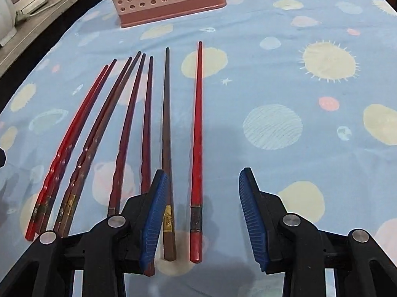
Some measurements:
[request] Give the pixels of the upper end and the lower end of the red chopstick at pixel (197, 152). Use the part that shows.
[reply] (200, 41) and (195, 263)
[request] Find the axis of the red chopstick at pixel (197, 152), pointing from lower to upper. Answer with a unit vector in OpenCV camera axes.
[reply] x=0.02, y=-0.85, z=0.53
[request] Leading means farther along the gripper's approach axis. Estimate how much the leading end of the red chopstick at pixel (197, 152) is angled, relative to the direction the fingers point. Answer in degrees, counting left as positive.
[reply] 0
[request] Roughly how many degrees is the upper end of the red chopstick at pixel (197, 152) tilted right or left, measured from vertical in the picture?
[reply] 1 degree right
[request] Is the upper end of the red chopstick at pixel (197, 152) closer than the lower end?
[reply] no
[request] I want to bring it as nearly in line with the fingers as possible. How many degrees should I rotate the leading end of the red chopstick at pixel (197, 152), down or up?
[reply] turn it 36 degrees down
